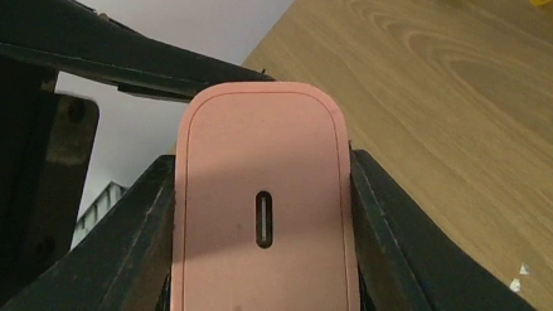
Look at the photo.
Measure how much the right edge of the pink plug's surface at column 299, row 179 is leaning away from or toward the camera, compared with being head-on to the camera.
Away by 5 degrees
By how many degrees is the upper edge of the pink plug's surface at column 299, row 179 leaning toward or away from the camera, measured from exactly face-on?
Away by 2 degrees
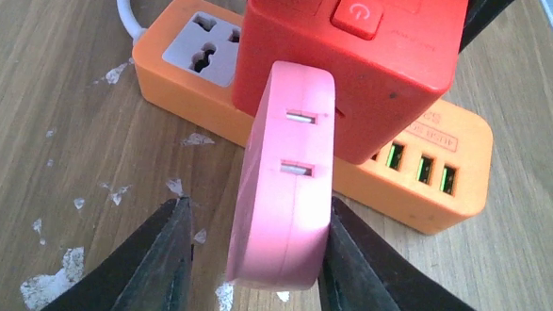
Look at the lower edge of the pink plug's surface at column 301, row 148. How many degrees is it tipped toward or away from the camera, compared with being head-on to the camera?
Toward by 19 degrees
